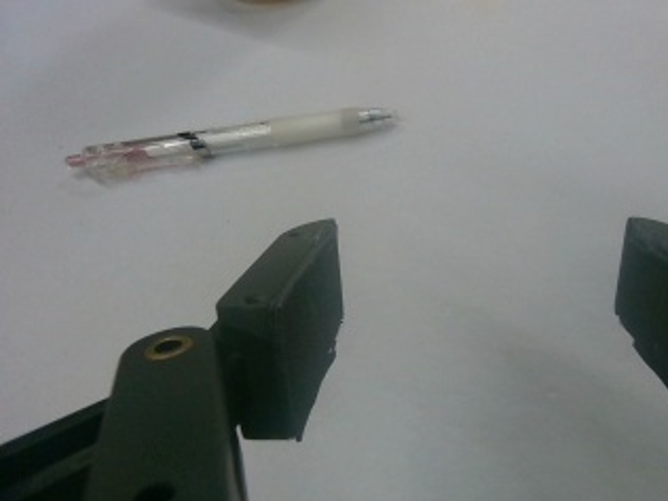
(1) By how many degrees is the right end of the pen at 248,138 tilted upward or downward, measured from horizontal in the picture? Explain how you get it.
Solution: Ends: right 394,114; left 69,168
Result: up by 9 deg
